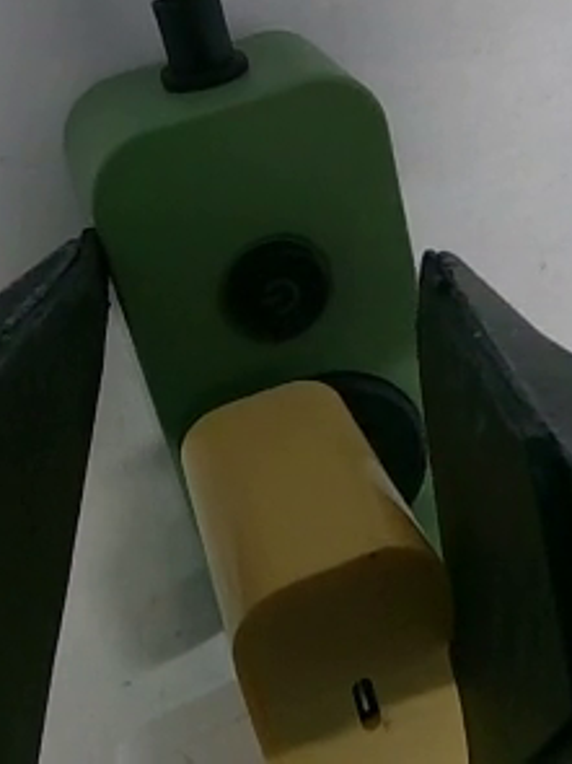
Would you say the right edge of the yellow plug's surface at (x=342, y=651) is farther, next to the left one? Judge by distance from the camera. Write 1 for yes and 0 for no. 1
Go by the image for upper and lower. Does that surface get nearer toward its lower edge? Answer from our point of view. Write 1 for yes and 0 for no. 0
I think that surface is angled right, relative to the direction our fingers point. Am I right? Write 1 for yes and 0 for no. 1
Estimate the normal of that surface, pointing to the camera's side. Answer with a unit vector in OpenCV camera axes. [0.31, 0.39, -0.87]
